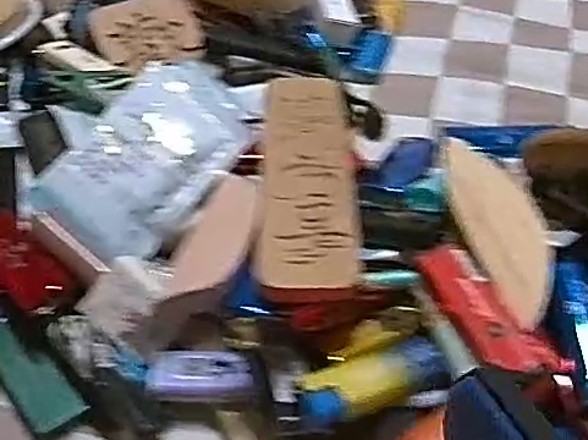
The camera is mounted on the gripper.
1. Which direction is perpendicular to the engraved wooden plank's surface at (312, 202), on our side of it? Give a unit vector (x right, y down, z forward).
x=0.01, y=-0.78, z=-0.63
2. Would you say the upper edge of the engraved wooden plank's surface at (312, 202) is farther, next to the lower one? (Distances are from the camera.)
Yes
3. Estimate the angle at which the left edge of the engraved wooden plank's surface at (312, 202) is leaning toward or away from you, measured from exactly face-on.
2 deg toward me
